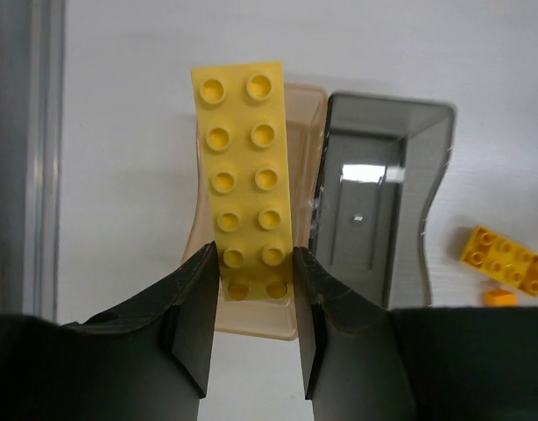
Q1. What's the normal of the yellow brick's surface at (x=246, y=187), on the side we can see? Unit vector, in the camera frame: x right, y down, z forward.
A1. x=-0.01, y=0.32, z=-0.95

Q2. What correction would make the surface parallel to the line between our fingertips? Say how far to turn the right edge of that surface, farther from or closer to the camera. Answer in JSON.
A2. {"turn": "none", "degrees": 0}

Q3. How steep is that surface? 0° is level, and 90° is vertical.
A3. 20°.

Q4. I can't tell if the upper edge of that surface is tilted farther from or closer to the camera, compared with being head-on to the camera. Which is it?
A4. Closer.

